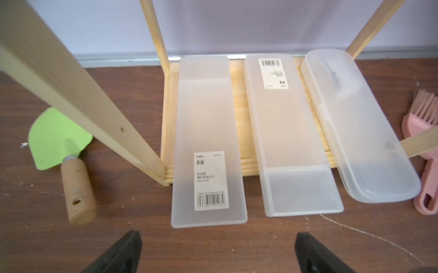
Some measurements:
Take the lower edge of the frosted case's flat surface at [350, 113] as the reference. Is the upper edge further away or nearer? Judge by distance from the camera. Further away.
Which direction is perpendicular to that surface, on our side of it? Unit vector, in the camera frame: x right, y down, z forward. [-0.01, -0.44, -0.90]
